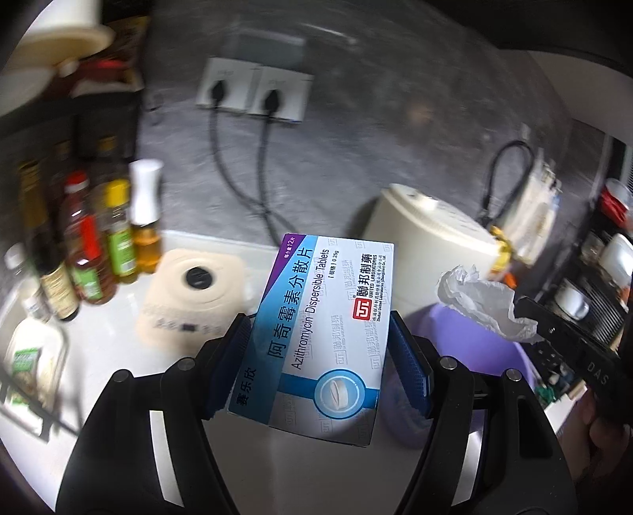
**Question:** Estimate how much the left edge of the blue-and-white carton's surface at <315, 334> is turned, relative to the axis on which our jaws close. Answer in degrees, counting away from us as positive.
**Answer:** 5

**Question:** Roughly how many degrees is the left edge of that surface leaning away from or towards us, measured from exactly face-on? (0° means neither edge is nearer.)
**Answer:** away from us by 4°

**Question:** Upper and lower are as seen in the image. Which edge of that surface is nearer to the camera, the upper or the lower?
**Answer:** the lower edge

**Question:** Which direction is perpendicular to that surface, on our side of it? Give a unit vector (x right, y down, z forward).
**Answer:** (-0.07, -0.58, -0.81)

